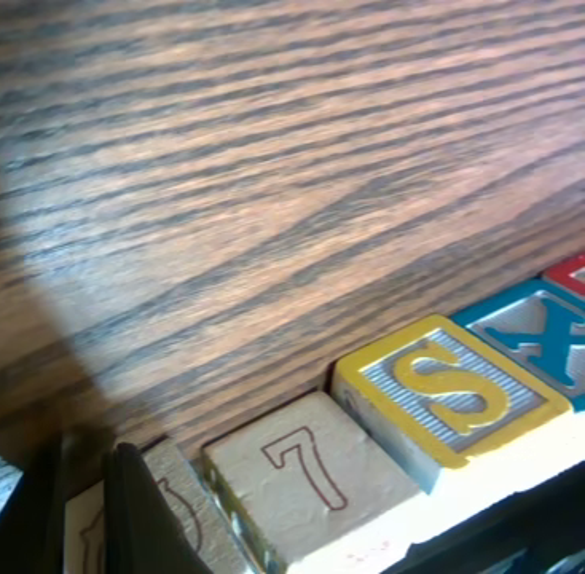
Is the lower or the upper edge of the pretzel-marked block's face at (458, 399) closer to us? The lower edge
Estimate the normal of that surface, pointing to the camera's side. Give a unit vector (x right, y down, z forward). (0.07, -0.73, -0.68)
